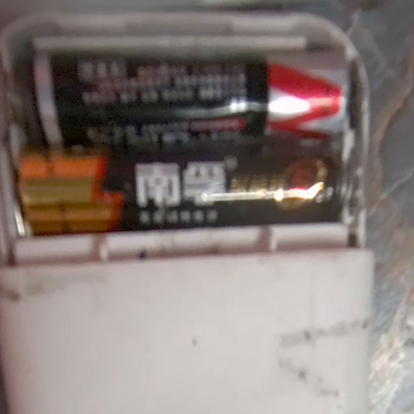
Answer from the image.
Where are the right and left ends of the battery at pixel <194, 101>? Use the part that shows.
<350, 96> and <36, 107>
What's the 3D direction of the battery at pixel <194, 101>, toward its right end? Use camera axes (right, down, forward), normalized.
[0.99, -0.05, 0.14]
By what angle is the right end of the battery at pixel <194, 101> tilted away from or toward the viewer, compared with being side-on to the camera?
Away by 7 deg.
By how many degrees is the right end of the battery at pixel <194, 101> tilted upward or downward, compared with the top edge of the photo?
Up by 2 deg.
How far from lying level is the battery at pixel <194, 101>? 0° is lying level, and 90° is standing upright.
1 deg.
